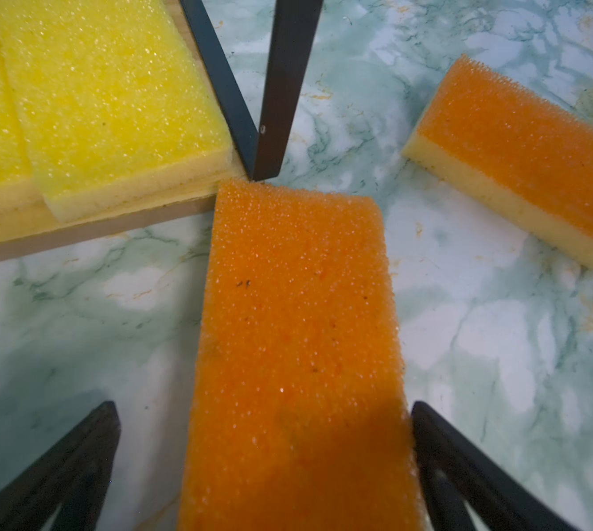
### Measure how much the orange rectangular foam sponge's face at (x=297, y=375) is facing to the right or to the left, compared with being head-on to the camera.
To the right by 15°

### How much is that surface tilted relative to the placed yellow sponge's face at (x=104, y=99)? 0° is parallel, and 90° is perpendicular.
1°

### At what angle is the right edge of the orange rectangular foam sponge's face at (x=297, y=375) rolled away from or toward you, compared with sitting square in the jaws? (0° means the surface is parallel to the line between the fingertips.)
Away from me by 8°

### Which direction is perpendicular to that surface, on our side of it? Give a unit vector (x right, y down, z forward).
(0.25, -0.38, -0.89)

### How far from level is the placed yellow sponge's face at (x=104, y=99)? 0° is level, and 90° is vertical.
1°

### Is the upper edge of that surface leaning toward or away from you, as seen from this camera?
Away from me

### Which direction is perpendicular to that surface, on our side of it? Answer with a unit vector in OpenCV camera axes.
(0.25, -0.36, -0.90)

